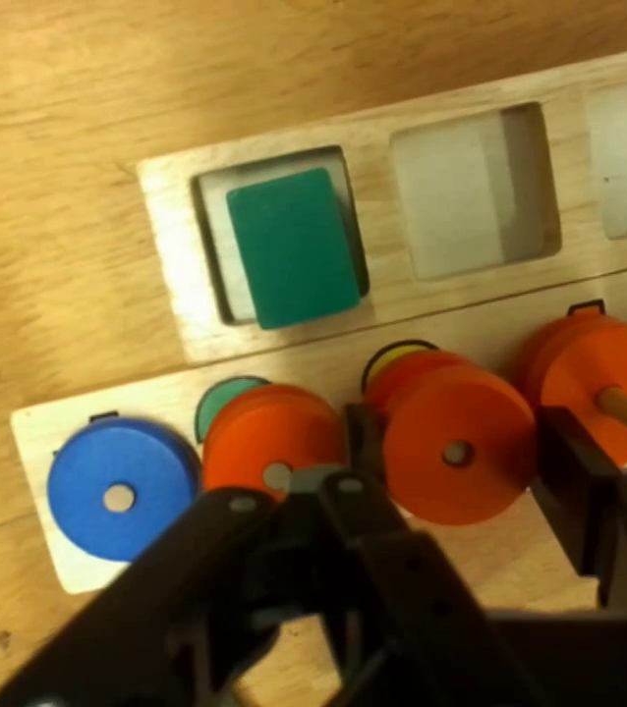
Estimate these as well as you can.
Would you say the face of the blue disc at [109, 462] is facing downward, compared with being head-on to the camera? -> yes
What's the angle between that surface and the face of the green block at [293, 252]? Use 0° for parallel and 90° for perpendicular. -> 4 degrees
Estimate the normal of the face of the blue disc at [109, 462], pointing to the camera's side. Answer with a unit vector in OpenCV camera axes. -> (0.03, 0.12, -0.99)
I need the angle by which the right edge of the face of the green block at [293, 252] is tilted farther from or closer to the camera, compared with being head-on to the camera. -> farther by 1 degree
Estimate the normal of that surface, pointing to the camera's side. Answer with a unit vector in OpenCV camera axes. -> (0.05, 0.18, -0.98)
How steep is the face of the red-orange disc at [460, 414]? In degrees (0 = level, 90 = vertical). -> 2 degrees
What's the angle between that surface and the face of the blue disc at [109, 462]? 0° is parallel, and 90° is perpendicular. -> 2 degrees
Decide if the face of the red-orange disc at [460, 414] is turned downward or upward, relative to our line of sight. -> down
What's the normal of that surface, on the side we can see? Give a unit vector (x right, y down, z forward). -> (0.04, 0.15, -0.99)
